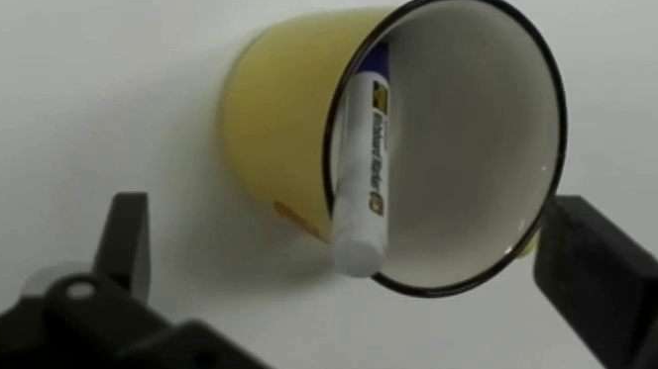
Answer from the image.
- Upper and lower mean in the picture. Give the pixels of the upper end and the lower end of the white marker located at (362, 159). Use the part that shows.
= (369, 42) and (354, 276)
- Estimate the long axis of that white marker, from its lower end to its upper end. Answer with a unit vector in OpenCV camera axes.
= (0.08, -0.61, 0.79)
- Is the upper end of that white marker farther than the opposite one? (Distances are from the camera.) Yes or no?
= yes
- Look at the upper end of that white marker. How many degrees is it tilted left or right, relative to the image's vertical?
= 4° right
